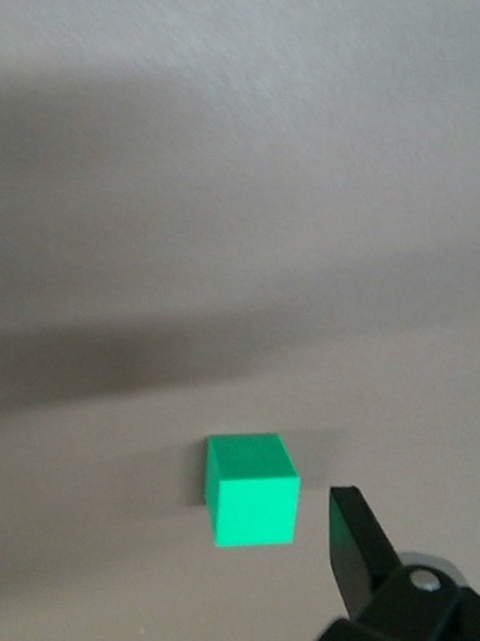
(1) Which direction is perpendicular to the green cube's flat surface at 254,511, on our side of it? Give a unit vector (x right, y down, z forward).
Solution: [0.14, 0.33, -0.93]
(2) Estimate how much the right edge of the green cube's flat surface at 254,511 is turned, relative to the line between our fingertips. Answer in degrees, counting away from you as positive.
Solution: 3
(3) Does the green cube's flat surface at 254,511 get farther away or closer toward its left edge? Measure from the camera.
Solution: closer
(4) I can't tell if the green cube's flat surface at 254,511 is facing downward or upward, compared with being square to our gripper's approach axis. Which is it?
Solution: downward
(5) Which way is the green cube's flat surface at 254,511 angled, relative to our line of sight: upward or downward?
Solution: downward
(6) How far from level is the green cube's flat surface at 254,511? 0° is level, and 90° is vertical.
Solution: 4 degrees
